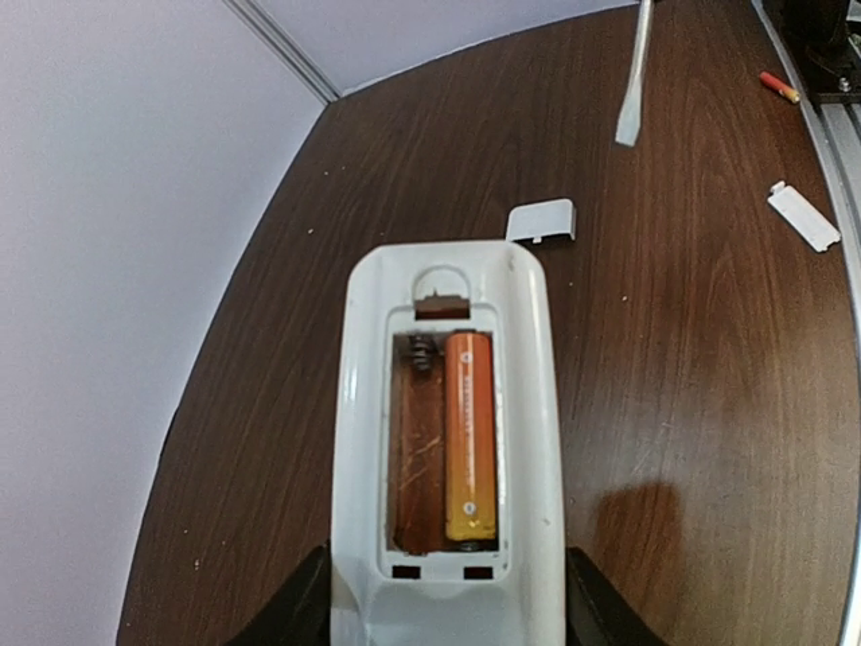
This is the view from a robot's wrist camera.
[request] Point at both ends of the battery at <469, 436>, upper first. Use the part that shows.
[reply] <465, 332> and <473, 541>
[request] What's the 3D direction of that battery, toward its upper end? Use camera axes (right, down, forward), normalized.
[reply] (-0.01, -0.91, 0.42)
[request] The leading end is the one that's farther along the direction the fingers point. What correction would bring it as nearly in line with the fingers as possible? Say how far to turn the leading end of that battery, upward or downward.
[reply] Turn it 42 degrees down
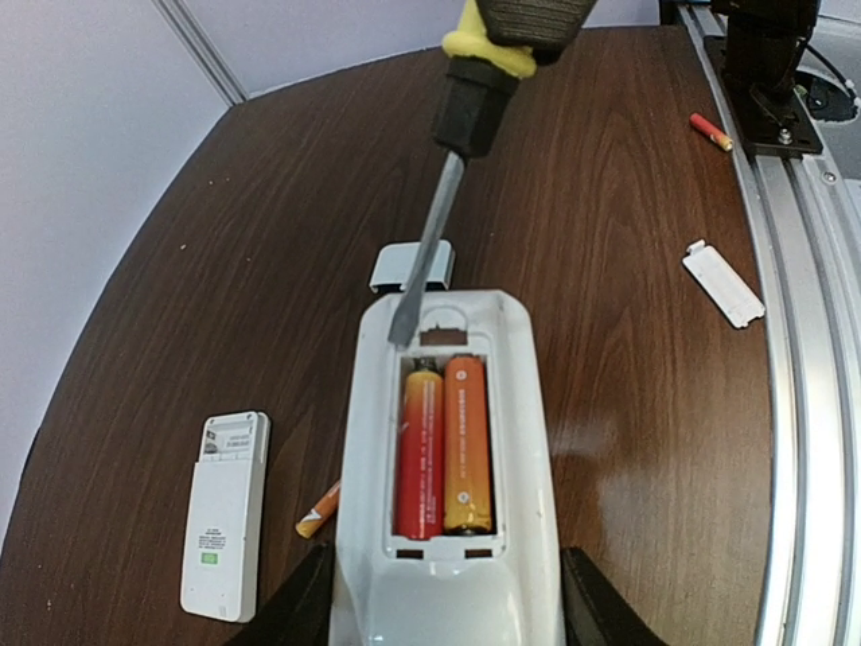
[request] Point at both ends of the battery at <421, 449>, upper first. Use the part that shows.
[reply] <426, 358> and <417, 540>
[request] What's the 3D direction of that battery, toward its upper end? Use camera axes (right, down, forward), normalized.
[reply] (0.04, -0.76, 0.65)
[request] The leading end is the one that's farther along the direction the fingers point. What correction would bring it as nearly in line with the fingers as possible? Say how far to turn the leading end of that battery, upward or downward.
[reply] Turn it 27 degrees down
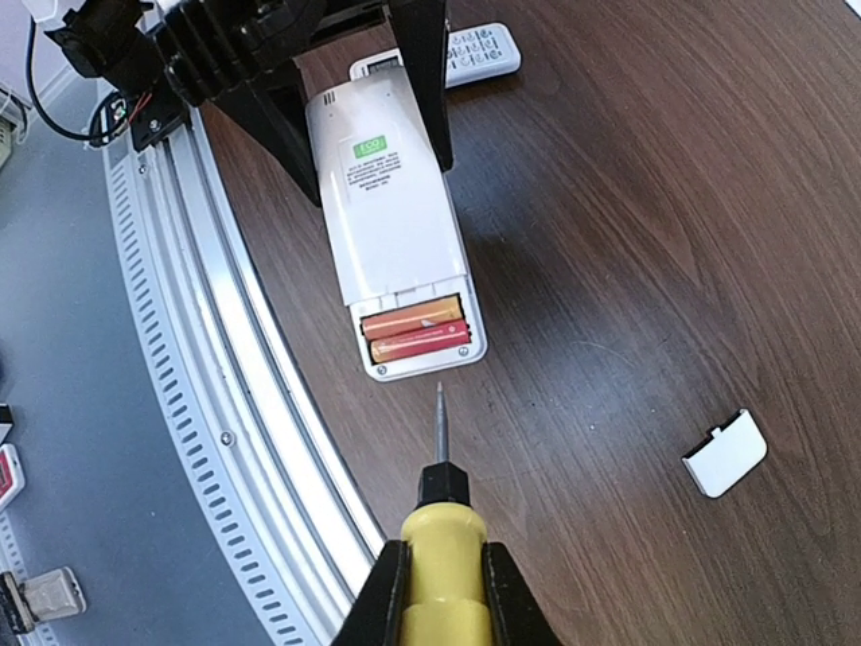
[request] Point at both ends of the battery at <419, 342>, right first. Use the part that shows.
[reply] <468, 330> and <371, 354>
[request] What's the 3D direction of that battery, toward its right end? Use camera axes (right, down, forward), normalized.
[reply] (0.95, -0.24, -0.20)
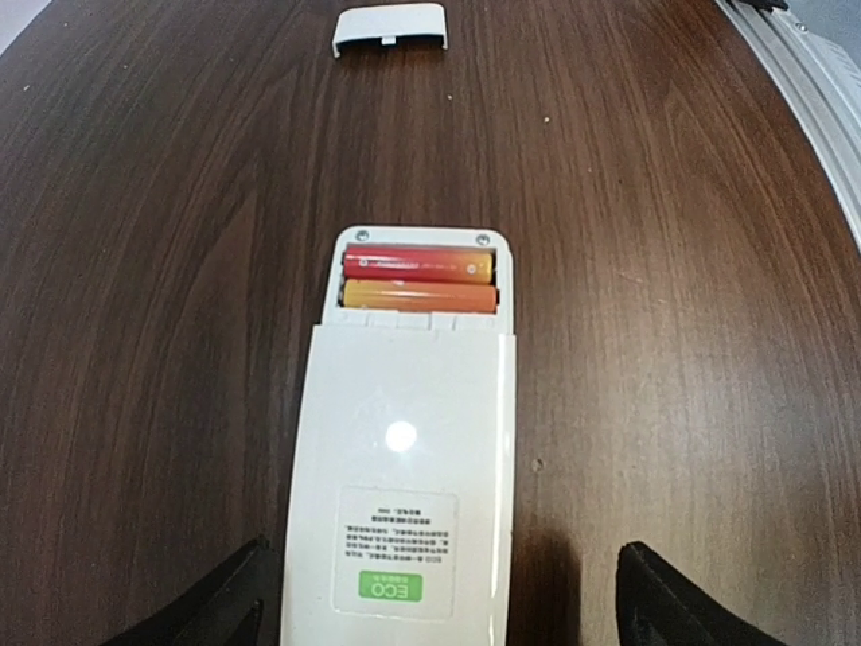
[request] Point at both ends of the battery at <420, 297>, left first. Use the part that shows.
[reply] <343, 292> and <496, 301>
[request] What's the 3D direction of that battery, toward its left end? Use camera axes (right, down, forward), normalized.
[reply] (-0.99, -0.06, 0.10)
